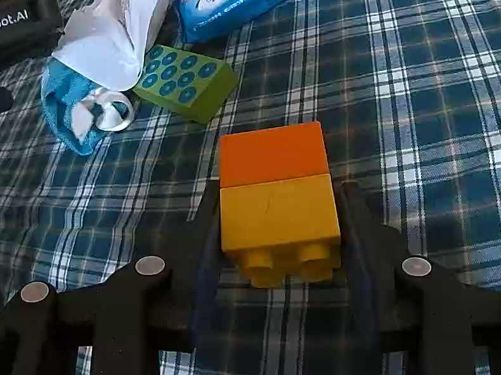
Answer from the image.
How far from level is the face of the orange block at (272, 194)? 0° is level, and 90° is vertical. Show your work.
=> Normal (right, down, forward): x=-0.22, y=-0.42, z=-0.88
Up: x=-0.41, y=-0.42, z=-0.81
Result: 12°
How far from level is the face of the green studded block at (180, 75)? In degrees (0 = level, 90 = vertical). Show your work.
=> Normal (right, down, forward): x=-0.40, y=-0.36, z=-0.84
Up: x=-0.41, y=-0.42, z=-0.81
Result: 4°
